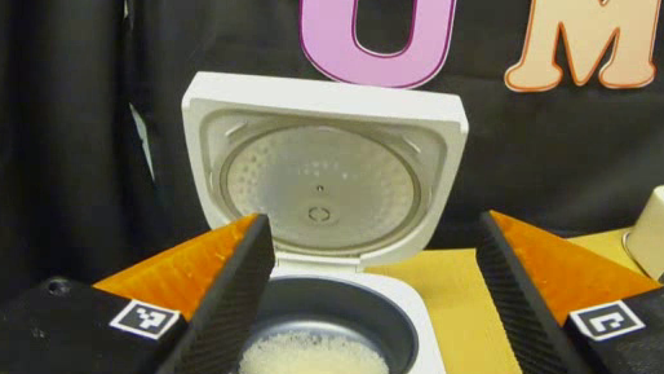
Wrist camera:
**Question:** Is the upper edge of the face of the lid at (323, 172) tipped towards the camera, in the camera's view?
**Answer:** Yep

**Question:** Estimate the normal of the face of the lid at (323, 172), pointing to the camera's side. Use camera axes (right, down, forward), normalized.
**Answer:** [-0.05, 0.71, -0.70]

